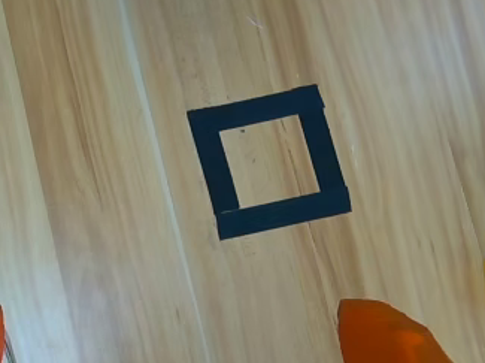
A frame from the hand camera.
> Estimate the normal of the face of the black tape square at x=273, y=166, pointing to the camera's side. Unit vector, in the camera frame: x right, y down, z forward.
x=0.17, y=-0.28, z=-0.94
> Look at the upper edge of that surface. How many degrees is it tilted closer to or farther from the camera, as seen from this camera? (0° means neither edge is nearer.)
farther from the camera by 18 deg
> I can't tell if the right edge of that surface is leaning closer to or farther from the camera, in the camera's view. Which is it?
farther from the camera
